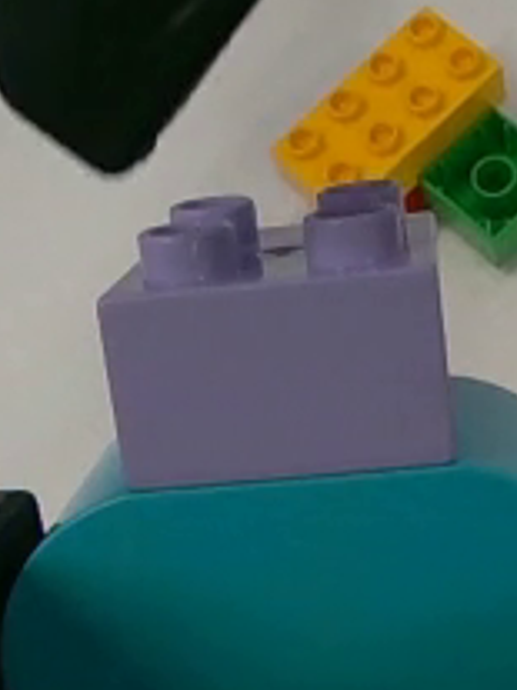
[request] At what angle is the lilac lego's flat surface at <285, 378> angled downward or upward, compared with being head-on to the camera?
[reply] Down by 16 degrees
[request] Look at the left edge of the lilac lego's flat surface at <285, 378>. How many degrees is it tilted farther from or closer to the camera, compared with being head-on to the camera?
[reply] Farther by 6 degrees
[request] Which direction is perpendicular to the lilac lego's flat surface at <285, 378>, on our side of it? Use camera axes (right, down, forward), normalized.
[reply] (-0.13, 0.24, -0.96)
